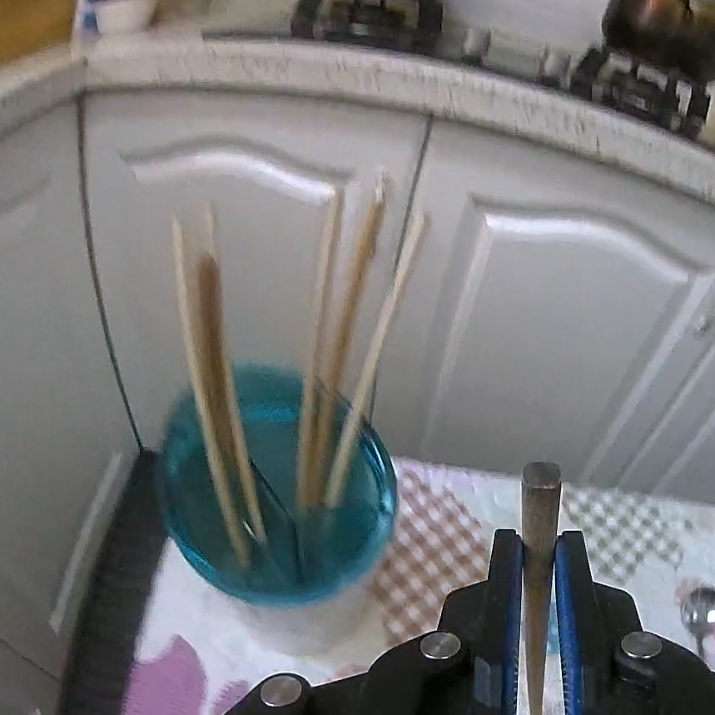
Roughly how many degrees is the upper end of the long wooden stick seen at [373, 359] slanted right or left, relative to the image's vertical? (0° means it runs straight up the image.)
right by 18°
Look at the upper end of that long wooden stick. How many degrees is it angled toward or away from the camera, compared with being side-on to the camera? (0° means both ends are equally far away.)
toward the camera by 22°
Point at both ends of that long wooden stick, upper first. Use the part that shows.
[425, 214] and [331, 507]
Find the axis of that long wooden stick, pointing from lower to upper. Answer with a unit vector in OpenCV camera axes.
[0.28, -0.90, -0.34]
